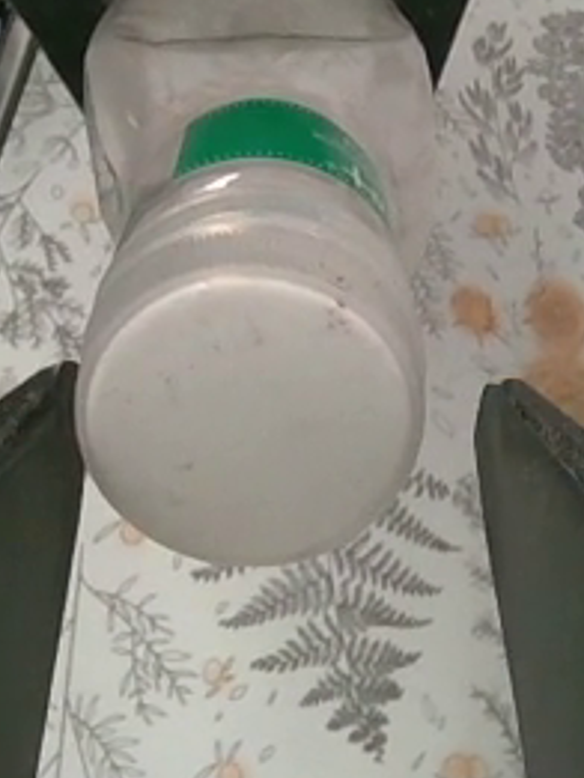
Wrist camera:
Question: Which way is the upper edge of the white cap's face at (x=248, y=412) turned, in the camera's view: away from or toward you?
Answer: Toward me

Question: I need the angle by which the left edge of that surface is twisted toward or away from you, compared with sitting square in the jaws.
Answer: Toward me by 1°

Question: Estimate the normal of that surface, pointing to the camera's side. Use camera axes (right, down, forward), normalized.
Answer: x=0.02, y=0.49, z=-0.87

